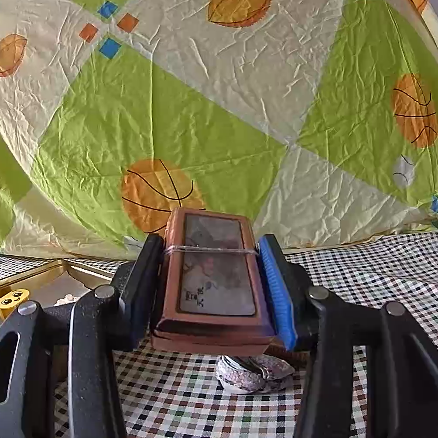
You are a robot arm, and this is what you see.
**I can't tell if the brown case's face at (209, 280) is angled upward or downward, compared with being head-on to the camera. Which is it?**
up

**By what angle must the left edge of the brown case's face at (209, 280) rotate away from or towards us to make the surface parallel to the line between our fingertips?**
turn it away from us by 8°

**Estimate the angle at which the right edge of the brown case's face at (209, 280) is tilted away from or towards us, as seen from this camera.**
away by 10°

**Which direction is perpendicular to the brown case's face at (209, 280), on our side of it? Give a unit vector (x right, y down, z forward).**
(0.15, -0.80, -0.58)

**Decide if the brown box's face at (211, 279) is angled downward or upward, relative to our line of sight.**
up

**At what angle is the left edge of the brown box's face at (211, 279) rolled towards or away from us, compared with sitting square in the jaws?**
towards by 8°

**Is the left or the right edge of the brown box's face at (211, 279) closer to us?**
left

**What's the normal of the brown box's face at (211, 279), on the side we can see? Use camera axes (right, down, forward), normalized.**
(0.16, -0.80, -0.58)

